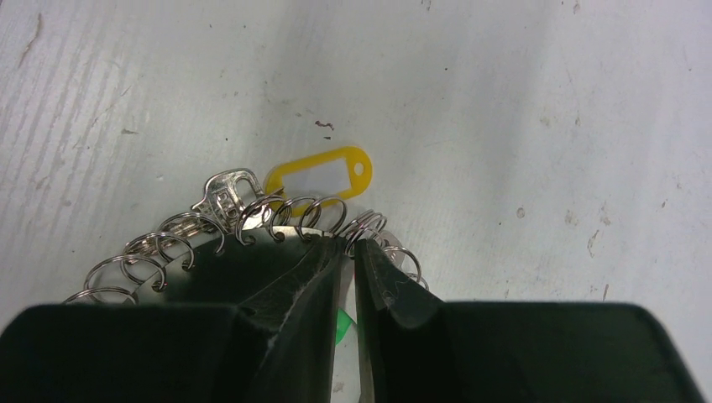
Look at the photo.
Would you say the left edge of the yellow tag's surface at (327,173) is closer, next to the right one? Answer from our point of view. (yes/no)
yes
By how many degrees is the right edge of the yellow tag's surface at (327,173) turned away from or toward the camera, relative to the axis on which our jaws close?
27 deg away
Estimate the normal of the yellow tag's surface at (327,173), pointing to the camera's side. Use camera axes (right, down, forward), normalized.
x=0.46, y=0.05, z=-0.89
